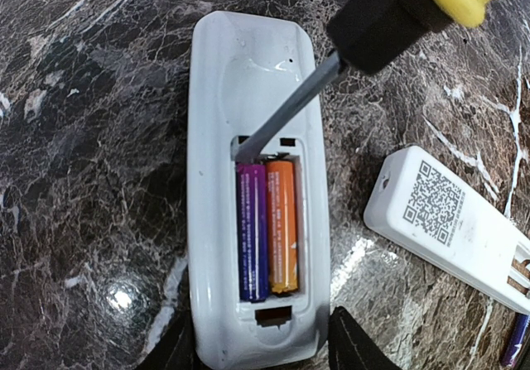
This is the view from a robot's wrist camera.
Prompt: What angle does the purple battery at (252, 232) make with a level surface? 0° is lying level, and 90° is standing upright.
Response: 1°

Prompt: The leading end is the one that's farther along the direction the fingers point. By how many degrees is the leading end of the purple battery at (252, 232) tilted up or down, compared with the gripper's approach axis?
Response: 57° up

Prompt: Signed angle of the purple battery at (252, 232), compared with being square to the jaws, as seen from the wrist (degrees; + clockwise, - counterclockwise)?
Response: -1

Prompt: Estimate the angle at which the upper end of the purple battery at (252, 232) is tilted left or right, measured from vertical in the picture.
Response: 2° left

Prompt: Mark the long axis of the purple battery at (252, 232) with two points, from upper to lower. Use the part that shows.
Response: (250, 164) and (254, 301)

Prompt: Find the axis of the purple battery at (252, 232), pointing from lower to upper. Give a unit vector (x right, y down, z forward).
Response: (-0.04, -0.99, 0.11)

